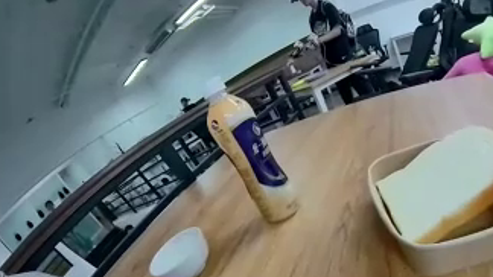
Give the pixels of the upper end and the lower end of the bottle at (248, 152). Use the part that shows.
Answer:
(209, 80) and (285, 219)
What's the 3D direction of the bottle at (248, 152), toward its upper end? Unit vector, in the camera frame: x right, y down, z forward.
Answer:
[-0.47, -0.87, -0.13]
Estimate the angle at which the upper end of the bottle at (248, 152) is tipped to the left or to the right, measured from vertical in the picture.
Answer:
29 degrees to the left
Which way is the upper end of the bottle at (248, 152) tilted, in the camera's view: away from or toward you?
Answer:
Toward me
